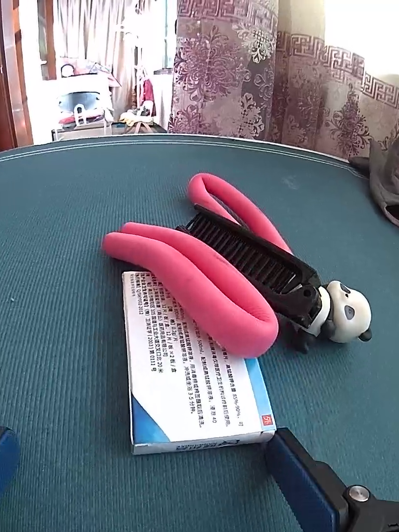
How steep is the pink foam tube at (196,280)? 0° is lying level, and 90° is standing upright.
5°.
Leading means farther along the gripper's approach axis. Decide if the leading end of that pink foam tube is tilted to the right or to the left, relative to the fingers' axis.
Left.
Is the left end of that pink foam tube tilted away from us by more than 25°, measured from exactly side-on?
Yes.
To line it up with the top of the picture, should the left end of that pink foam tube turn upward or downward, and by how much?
Turn it 38° down.
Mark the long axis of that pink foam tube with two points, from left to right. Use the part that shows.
(115,221) and (273,344)
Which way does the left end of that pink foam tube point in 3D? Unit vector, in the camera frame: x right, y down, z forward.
x=-0.67, y=-0.49, z=0.56
